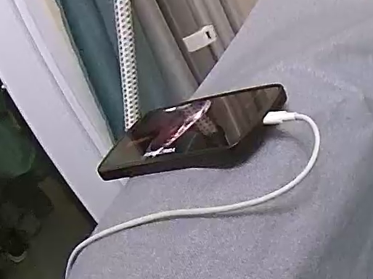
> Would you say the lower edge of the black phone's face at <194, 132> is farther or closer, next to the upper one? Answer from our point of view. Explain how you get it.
Normal (right, down, forward): (-0.49, -0.78, -0.40)
Result: closer
